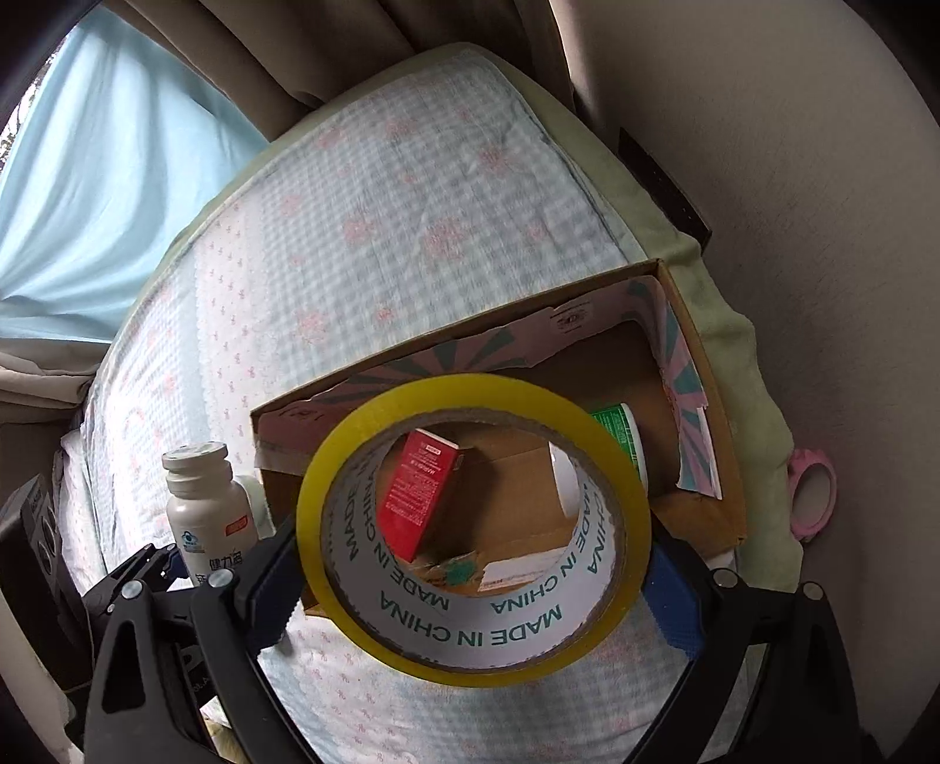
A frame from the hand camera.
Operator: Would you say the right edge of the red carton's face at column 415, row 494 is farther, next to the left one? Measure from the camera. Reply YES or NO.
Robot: NO
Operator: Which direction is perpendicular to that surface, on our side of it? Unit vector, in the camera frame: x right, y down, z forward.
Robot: [-0.29, -0.13, -0.95]
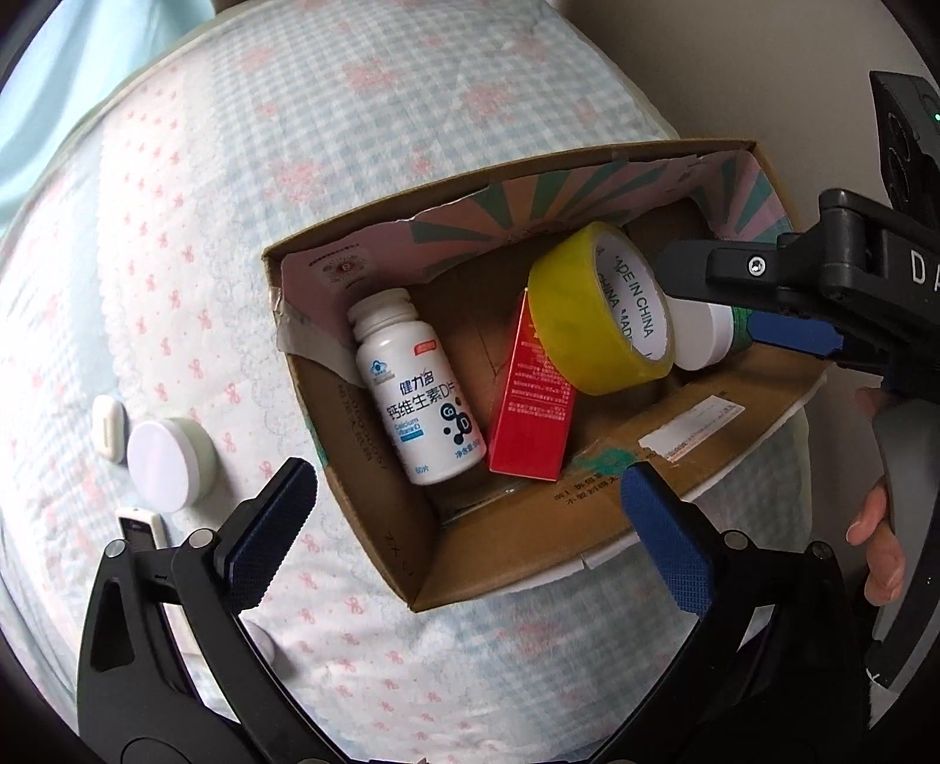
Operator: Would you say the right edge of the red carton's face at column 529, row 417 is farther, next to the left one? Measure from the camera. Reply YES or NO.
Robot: YES
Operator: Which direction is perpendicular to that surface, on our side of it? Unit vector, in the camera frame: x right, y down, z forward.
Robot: [0.10, -0.02, -0.99]
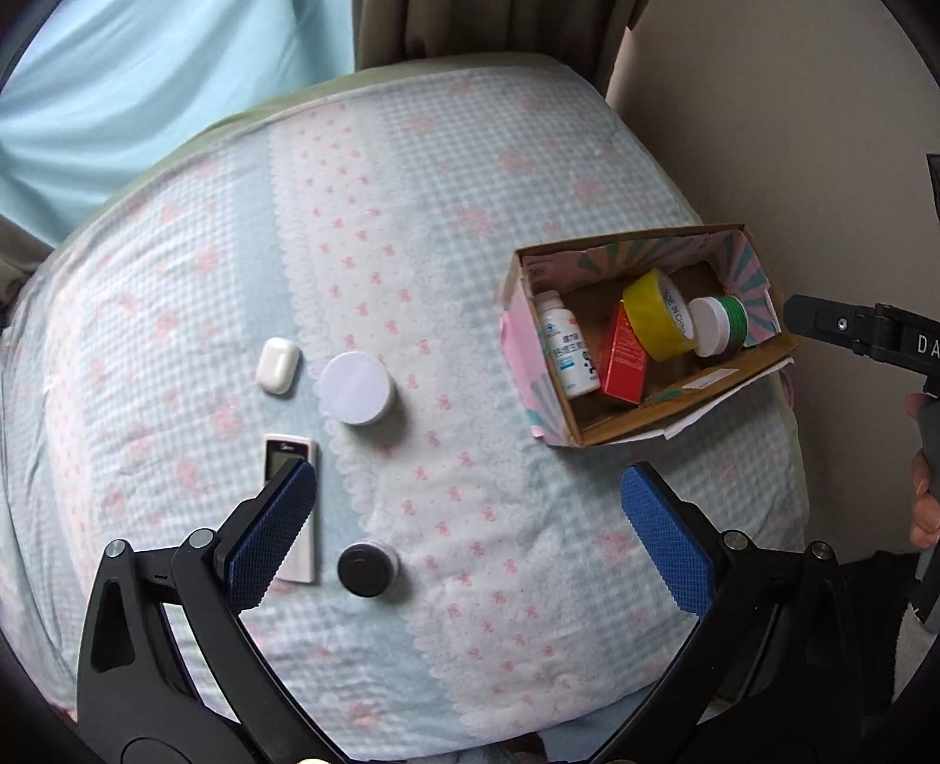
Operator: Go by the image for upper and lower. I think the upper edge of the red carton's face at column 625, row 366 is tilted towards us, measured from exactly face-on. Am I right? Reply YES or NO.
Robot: NO
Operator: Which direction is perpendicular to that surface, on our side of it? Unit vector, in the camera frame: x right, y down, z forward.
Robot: [0.06, -0.20, -0.98]
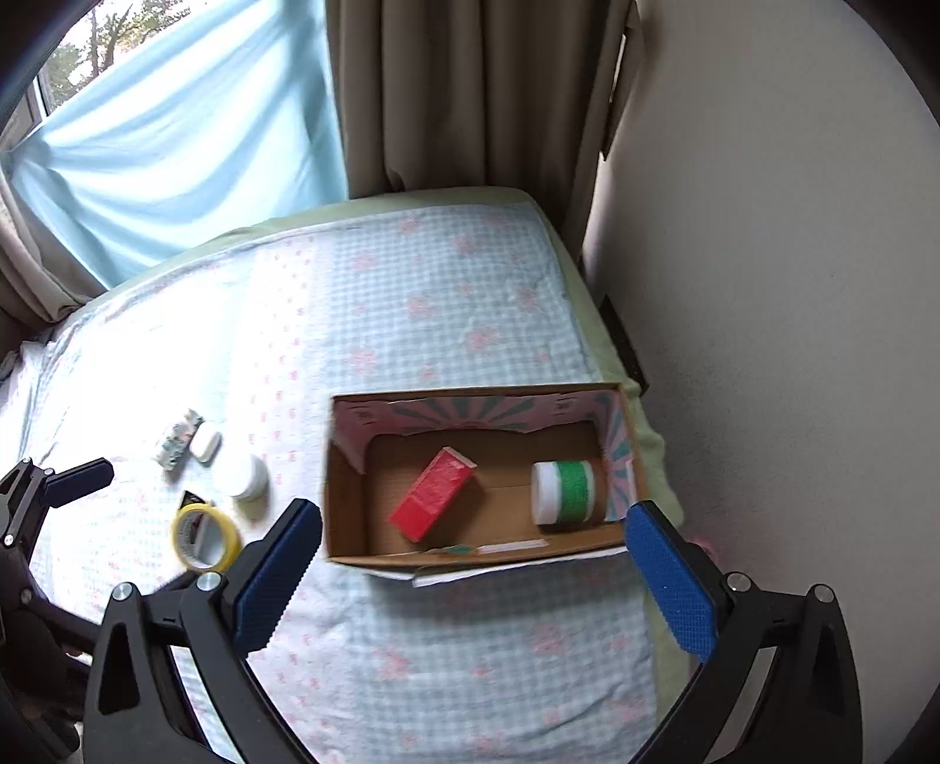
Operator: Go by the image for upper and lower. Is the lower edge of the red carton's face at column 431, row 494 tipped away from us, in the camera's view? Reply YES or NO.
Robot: NO
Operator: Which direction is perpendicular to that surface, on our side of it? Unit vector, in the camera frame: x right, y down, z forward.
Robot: [0.01, -0.49, -0.87]
